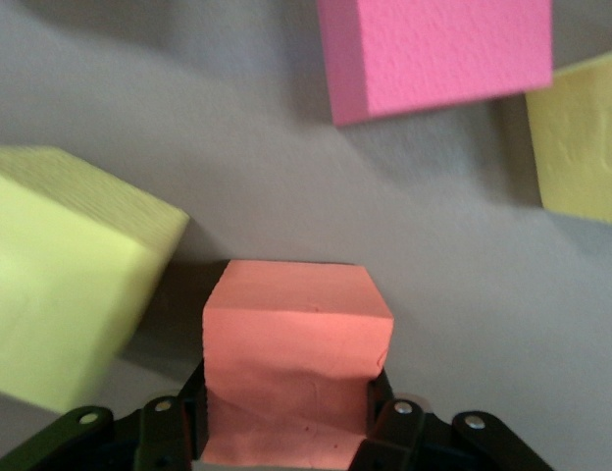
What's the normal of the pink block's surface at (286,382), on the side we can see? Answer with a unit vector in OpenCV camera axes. x=0.04, y=0.24, z=-0.97
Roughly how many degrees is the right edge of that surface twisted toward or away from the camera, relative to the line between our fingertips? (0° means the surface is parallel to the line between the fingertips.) away by 4 degrees
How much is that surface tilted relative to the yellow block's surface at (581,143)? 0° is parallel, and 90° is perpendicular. 85 degrees
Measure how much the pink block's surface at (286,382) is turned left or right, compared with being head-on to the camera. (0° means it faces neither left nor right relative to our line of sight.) 0 degrees
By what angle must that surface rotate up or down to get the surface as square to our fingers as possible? turn it up by 9 degrees
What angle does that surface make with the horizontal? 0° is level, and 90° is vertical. 4 degrees
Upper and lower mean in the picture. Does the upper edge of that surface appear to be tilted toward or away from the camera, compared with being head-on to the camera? toward
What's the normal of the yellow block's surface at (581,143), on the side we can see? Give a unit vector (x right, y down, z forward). x=-0.95, y=0.30, z=-0.05
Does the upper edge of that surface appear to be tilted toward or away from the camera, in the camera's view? toward
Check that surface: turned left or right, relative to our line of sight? left
